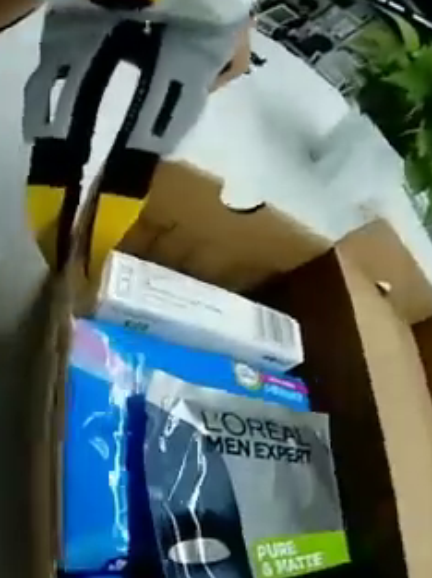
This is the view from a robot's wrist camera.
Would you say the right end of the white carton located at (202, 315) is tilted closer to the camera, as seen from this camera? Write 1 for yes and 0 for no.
0
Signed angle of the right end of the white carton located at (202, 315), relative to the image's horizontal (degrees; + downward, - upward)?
17
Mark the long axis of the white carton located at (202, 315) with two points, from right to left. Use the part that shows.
(306, 349) and (99, 285)
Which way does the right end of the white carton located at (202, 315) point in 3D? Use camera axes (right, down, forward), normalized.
(0.81, 0.31, 0.50)
